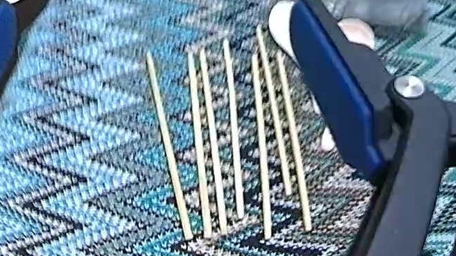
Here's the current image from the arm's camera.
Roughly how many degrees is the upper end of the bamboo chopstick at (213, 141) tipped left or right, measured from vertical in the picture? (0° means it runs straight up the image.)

Left by 7°

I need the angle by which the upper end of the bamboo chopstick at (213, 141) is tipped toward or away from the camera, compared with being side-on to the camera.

Away from the camera by 29°

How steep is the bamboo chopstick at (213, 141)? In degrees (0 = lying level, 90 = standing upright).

1°

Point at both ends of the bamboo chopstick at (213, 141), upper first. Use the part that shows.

(202, 48) and (224, 233)

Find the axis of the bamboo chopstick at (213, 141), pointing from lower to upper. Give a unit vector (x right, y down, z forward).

[-0.14, -0.87, 0.48]

